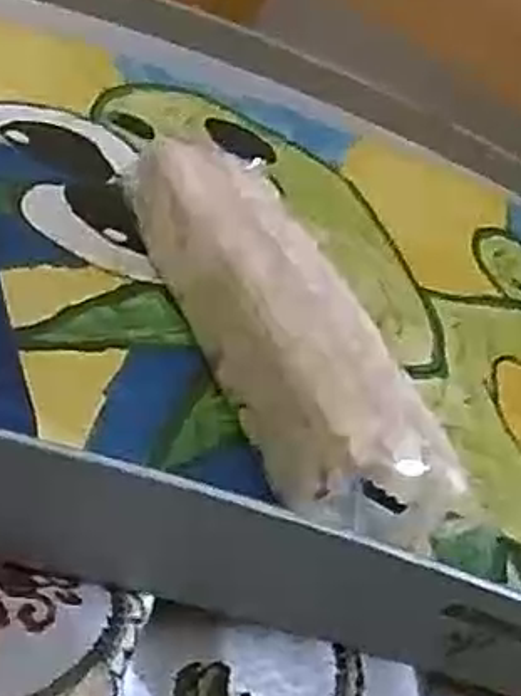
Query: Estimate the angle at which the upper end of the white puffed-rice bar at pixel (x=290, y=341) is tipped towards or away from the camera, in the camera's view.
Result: Away by 43°
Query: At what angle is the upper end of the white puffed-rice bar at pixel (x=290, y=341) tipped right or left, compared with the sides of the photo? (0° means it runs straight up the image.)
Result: Left by 34°
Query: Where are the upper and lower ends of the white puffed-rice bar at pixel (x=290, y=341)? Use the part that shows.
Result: (x=148, y=146) and (x=416, y=547)
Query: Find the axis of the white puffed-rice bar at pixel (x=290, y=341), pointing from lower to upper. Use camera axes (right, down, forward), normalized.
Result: (-0.39, -0.64, 0.66)
